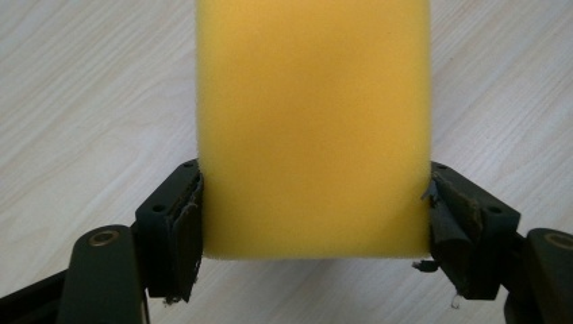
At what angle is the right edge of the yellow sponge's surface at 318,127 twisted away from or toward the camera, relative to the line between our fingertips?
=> Toward by 2 degrees
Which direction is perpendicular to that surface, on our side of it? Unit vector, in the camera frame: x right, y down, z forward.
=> [-0.03, 0.02, -1.00]
